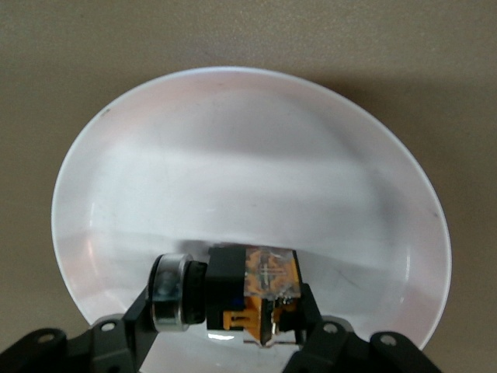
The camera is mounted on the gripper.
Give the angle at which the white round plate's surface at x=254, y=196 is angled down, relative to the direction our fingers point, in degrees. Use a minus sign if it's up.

15

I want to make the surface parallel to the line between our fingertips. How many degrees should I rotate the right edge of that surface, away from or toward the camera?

Turn it 11 degrees away from the camera

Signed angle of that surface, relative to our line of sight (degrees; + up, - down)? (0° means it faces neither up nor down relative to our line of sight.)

-23

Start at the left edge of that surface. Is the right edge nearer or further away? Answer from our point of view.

Nearer

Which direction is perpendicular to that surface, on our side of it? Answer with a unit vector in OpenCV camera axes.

x=-0.19, y=0.36, z=-0.92

